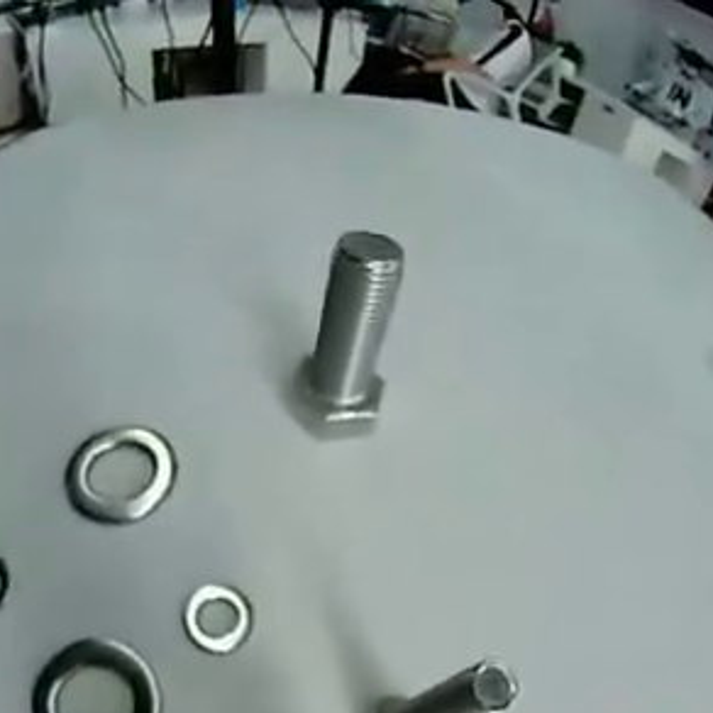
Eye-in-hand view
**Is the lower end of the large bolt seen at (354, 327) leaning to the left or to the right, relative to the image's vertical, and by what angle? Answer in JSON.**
{"direction": "left", "degrees": 10}

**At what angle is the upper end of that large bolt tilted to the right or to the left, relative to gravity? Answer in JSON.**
{"direction": "left", "degrees": 2}

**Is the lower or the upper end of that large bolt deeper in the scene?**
Lower

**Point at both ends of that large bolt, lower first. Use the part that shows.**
(336, 423) and (369, 231)

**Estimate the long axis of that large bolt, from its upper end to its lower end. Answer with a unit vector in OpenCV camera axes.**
(-0.16, 0.74, 0.65)

